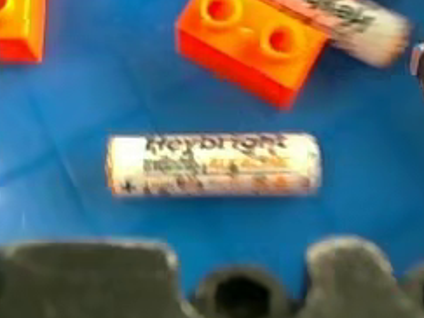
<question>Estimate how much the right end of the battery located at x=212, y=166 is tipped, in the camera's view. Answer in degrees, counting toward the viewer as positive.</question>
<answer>-1</answer>
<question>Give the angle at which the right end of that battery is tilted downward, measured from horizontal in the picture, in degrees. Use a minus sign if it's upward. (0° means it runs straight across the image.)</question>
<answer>-1</answer>
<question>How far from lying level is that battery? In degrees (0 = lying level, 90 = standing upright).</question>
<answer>1 degree.</answer>
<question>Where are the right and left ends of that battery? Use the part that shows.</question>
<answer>x=319, y=164 and x=107, y=169</answer>
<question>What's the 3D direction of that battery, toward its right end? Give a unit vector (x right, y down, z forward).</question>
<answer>x=1.00, y=-0.03, z=0.02</answer>
